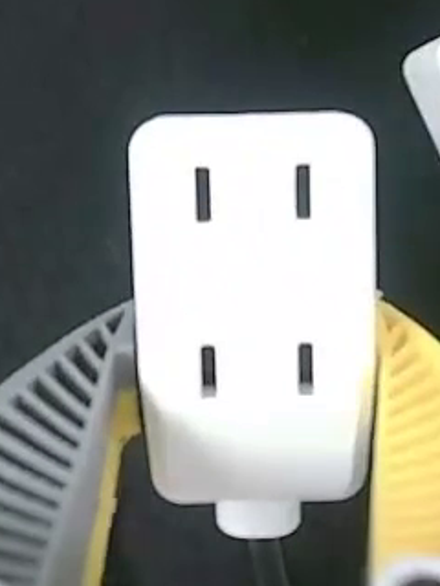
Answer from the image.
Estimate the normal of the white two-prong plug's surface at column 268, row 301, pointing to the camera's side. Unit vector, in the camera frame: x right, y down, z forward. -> x=-0.04, y=0.26, z=-0.97
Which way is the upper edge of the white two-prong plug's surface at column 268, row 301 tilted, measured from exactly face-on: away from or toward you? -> Toward
